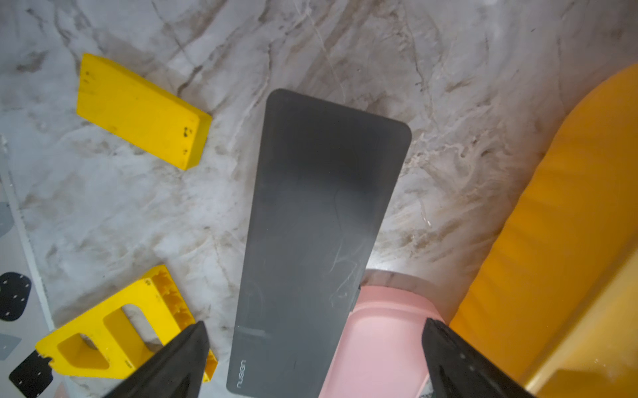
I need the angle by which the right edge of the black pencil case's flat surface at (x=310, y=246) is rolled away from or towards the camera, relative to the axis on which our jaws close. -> 2 degrees towards the camera
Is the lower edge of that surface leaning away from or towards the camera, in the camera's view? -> away from the camera
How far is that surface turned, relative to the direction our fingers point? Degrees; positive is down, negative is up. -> -7
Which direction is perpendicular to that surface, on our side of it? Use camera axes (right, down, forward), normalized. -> (-0.02, 0.32, -0.95)
